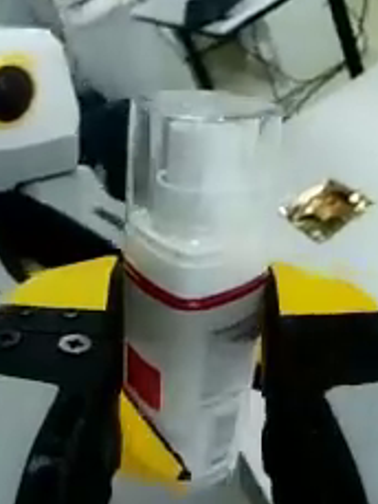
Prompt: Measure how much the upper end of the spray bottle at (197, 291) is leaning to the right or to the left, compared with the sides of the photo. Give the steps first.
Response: Ends: upper (204, 91); lower (186, 485)
Result: right by 3 degrees

